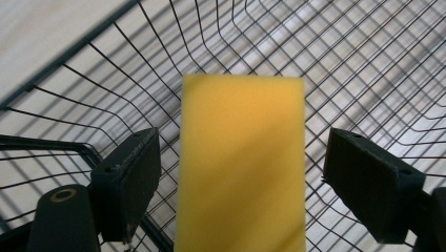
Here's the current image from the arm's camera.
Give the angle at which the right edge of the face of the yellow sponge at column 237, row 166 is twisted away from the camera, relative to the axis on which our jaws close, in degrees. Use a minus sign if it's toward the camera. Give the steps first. Normal (right, down, forward): [0.02, -0.16, -0.99]
Line between the fingertips: [1.00, 0.00, 0.00]
Result: 1
